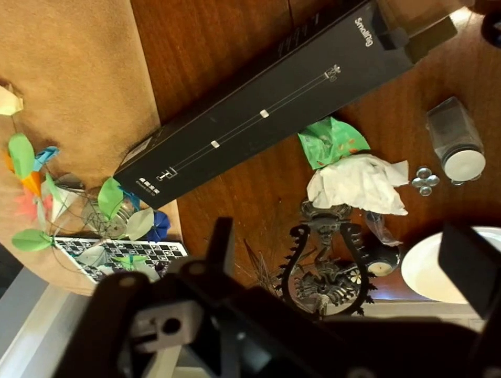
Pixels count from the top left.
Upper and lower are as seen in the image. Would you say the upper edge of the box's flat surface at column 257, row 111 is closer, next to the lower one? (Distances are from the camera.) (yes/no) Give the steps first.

Normal (right, down, forward): [-0.18, 0.68, -0.71]
Result: yes

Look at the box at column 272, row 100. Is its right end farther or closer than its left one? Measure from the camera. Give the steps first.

Ends: right column 442, row 0; left column 122, row 189
Axis, left to right (right, down, forward): [0.76, -0.35, -0.54]
Result: closer

